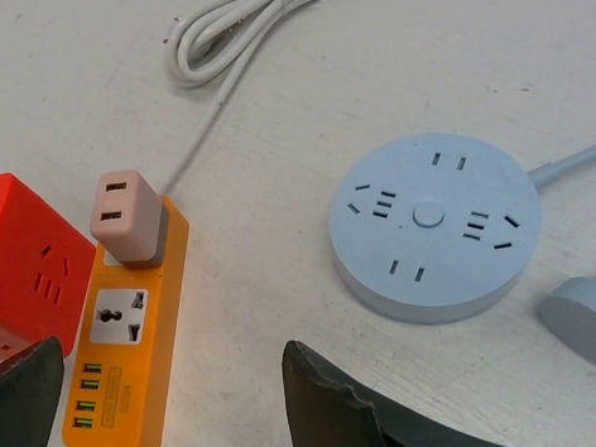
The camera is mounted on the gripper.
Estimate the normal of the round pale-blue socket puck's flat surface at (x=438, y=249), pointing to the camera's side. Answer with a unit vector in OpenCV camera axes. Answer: [-0.15, -0.46, -0.88]
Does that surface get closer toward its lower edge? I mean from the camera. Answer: Yes
